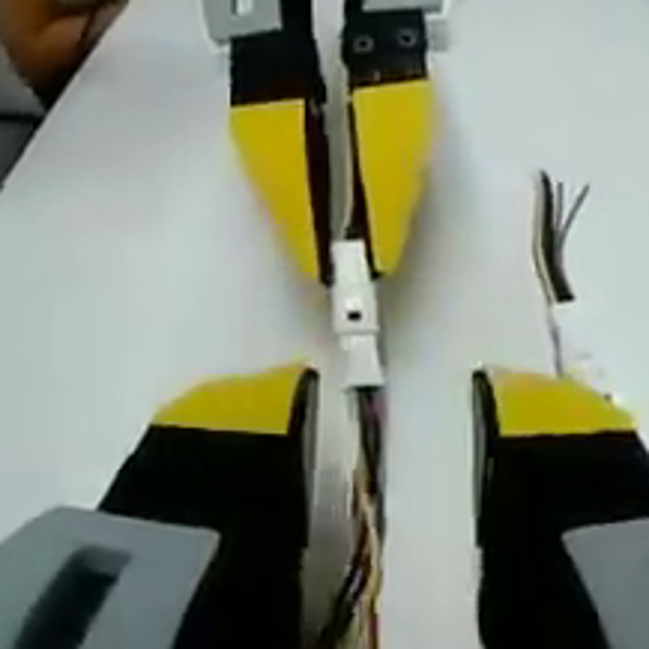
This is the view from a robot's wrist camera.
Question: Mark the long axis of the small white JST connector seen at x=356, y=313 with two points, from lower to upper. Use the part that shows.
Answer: x=365, y=386 and x=347, y=239

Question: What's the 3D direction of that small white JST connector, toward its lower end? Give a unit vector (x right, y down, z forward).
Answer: [0.10, 0.99, -0.10]

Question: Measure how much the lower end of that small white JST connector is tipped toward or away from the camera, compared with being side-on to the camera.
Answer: toward the camera by 7°

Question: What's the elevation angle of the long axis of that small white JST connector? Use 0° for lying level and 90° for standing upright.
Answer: 33°

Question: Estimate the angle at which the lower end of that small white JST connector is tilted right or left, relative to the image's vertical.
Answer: right by 7°

